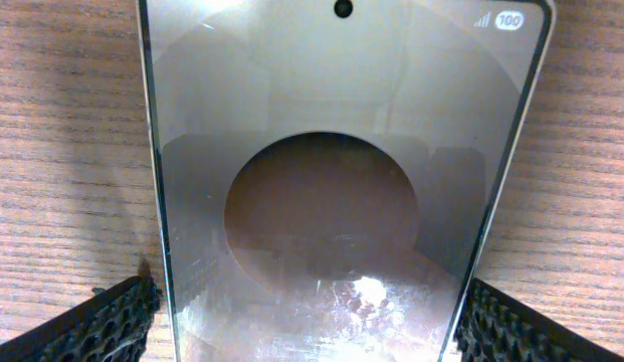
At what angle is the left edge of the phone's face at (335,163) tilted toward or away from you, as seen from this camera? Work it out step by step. Normal (right, down, forward): [0.00, 0.38, -0.93]
Result: 4 degrees toward.
